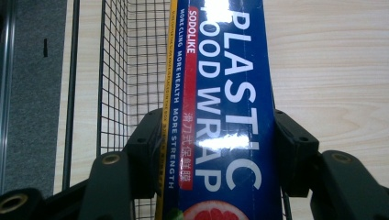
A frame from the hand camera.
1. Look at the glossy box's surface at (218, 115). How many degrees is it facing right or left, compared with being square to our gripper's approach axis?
right by 8 degrees
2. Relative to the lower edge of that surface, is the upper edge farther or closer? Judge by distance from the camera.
farther
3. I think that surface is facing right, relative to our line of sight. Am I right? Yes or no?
yes
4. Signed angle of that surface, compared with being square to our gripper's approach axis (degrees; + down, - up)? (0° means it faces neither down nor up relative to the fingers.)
-35
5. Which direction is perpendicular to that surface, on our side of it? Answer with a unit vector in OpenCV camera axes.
x=0.11, y=-0.30, z=-0.95
